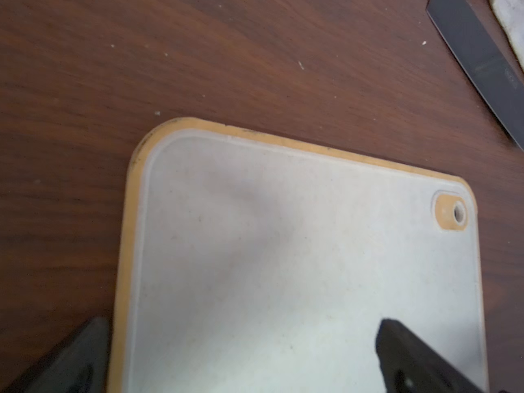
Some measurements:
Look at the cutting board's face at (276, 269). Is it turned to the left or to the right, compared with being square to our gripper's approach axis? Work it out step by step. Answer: Normal (right, down, forward): (0.52, -0.04, -0.86)
Fingers: (-0.06, -0.54, 0.84)
Result: Right
